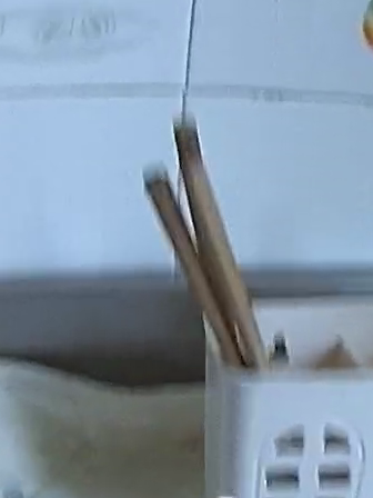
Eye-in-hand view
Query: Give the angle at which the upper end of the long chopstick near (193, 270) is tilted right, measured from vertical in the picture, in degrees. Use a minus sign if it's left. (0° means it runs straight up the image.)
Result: -24
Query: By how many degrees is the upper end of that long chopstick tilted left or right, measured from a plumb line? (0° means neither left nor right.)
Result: 21 degrees left
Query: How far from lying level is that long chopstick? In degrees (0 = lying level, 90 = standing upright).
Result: 63 degrees
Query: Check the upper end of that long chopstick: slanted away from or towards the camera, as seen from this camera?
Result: Towards
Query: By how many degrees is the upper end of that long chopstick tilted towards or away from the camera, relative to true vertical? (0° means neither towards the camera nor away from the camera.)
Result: 18 degrees towards
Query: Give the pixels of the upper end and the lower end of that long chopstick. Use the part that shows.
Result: (150, 170) and (239, 370)
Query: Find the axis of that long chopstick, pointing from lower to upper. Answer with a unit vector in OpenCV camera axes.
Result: (-0.33, -0.74, -0.59)
